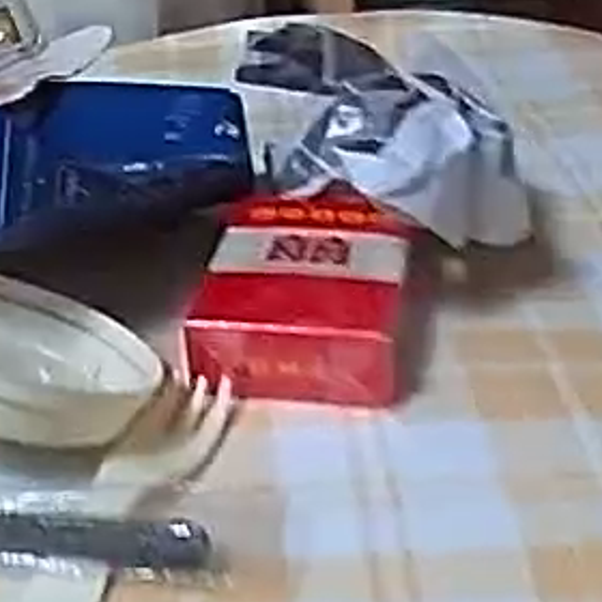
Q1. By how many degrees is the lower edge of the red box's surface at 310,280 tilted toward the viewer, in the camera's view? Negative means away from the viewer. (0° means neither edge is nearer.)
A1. 62

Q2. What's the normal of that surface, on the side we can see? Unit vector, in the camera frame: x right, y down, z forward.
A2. (-0.05, -0.88, -0.48)

